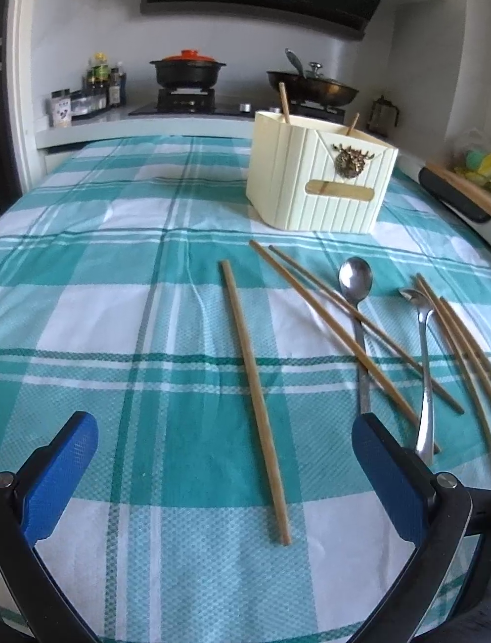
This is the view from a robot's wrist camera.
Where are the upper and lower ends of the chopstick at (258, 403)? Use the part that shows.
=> (225, 260) and (288, 545)
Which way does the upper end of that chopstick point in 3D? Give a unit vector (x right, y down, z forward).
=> x=-0.18, y=-0.70, z=0.69
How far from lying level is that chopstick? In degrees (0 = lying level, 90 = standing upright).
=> 1 degree
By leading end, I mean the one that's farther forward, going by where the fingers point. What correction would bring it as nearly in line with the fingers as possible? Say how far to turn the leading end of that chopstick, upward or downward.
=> Turn it down by 30 degrees
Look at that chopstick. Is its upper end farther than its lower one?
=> Yep
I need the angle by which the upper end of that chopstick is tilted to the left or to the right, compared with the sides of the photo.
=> Left by 13 degrees
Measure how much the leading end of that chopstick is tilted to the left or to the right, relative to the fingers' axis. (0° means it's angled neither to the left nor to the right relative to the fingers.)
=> Left by 8 degrees
